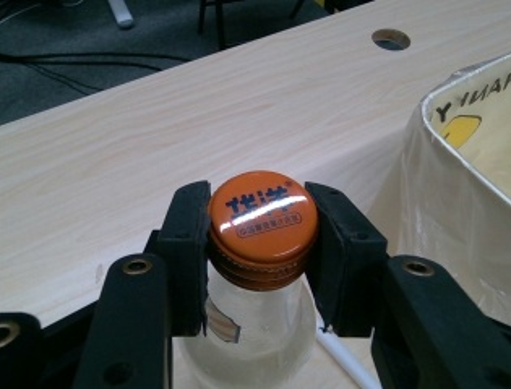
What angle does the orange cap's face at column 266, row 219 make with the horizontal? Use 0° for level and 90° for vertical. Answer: 7 deg
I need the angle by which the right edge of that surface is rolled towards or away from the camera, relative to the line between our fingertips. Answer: towards by 2 deg
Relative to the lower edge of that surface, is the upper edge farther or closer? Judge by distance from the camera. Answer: farther
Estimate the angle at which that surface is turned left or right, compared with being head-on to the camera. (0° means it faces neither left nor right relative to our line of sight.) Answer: right by 3 deg
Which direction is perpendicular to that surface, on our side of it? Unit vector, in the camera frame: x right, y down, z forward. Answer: (0.02, -0.64, -0.77)
